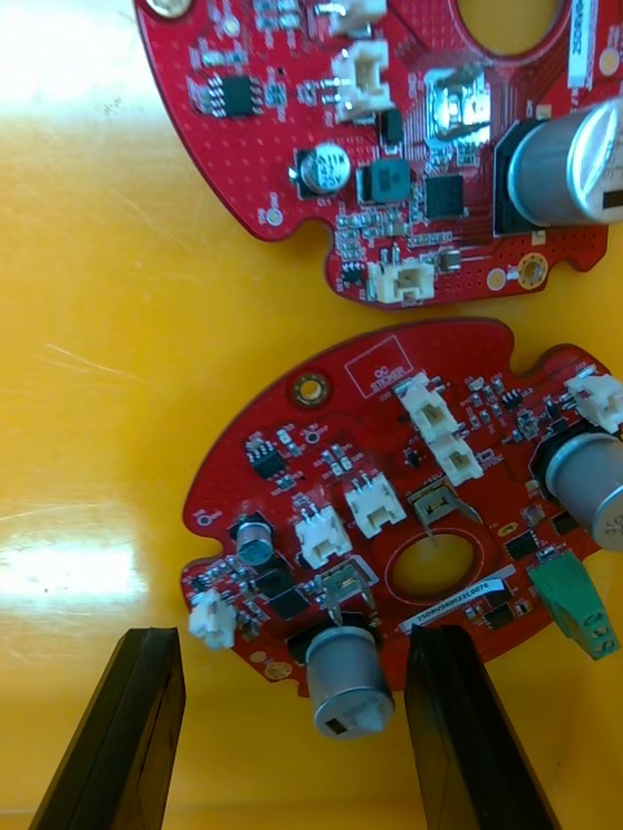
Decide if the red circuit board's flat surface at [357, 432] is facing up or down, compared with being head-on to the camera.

Down

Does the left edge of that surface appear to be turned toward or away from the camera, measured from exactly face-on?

Toward

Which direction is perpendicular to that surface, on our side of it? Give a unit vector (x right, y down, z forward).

x=0.17, y=0.43, z=-0.88

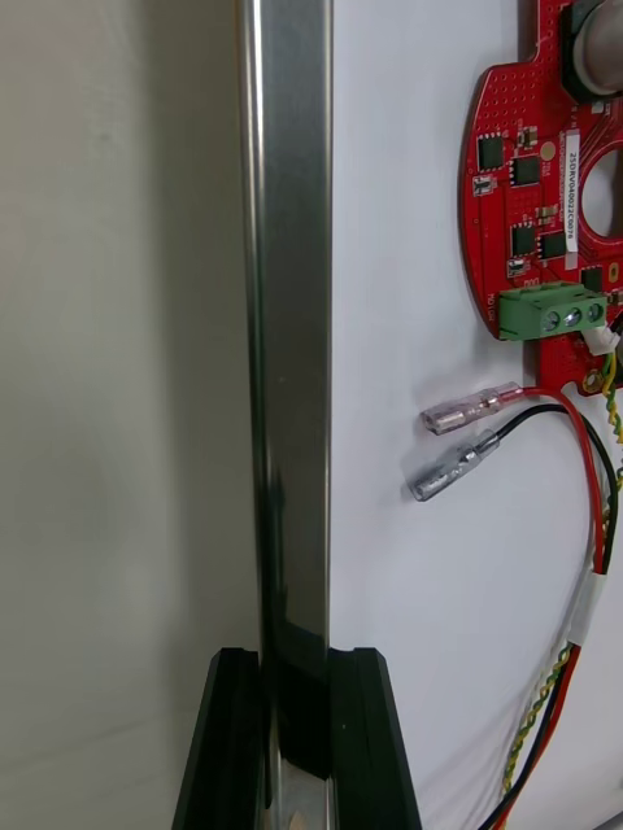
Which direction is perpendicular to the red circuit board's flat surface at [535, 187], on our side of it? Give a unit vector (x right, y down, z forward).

x=0.37, y=0.28, z=-0.89

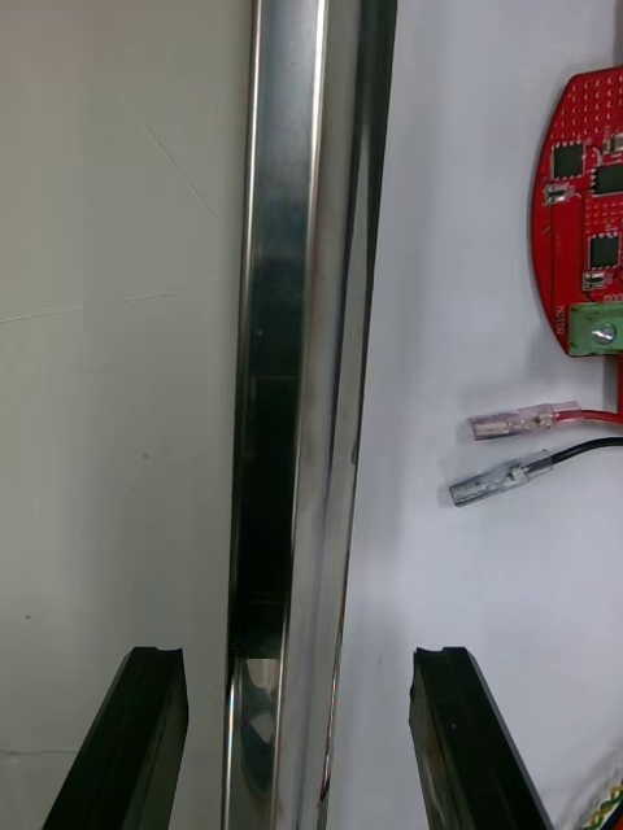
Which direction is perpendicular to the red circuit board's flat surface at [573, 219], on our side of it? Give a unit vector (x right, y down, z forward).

x=-0.05, y=0.22, z=-0.97

